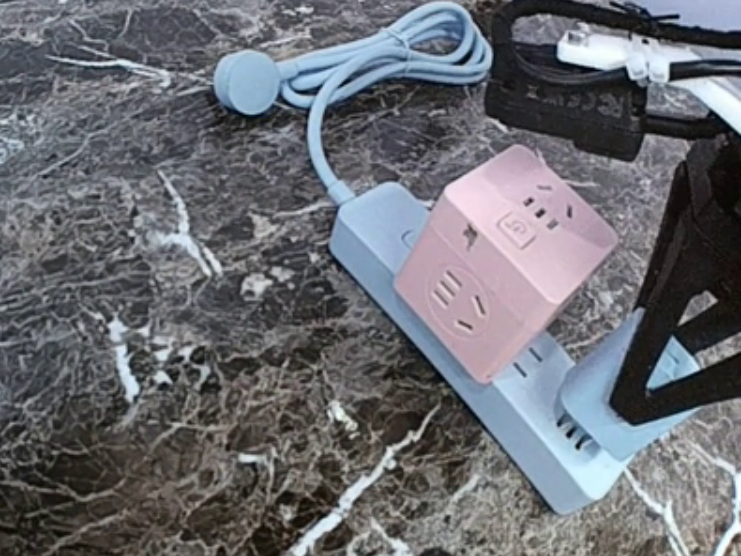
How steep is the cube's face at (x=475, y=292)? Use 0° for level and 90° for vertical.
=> 88°
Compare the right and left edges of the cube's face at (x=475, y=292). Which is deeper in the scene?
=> the left edge
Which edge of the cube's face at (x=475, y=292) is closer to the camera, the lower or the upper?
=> the upper edge
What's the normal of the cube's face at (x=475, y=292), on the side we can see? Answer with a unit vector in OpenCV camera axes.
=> (-0.67, 0.40, -0.62)
